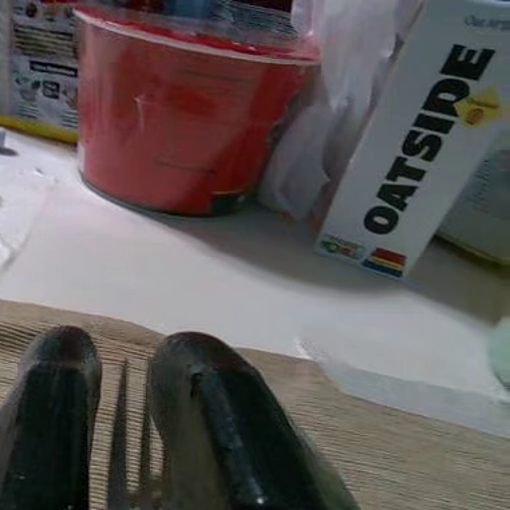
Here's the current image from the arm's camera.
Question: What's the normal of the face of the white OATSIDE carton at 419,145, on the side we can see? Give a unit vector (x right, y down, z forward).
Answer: x=-0.26, y=0.46, z=-0.85

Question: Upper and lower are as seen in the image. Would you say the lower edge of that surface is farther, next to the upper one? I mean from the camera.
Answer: yep

